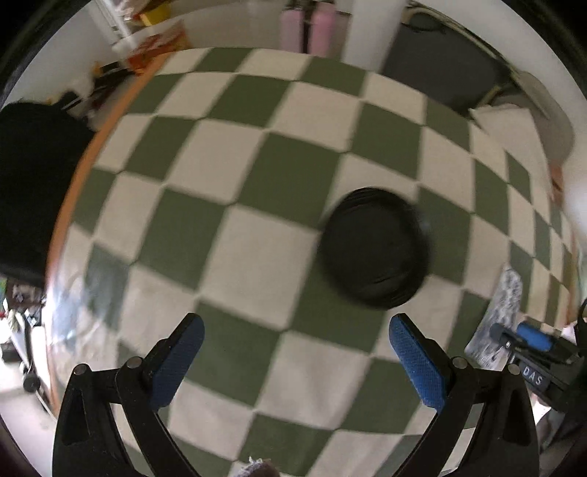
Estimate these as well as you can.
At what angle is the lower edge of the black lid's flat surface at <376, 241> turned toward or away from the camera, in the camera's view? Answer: toward by 3°
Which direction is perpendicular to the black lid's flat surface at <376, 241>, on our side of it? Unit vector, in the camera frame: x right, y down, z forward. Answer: [-0.07, -0.06, -1.00]
